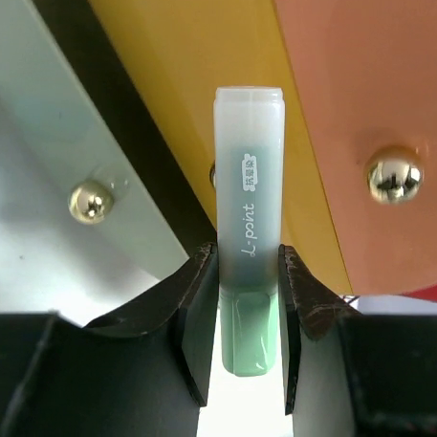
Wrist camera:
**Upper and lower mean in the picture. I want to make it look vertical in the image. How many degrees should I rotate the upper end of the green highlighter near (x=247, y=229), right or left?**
Turn it 1° left

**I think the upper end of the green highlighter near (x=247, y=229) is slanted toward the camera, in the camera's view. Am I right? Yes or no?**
Yes

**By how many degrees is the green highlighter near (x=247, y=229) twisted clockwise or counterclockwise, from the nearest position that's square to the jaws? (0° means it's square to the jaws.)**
2° clockwise

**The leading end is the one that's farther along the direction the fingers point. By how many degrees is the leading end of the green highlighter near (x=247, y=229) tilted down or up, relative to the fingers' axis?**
64° up

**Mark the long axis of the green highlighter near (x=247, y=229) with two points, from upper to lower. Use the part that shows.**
(x=249, y=87) and (x=246, y=376)

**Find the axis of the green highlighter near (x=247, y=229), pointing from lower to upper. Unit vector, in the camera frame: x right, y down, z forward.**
[-0.02, -0.90, -0.43]

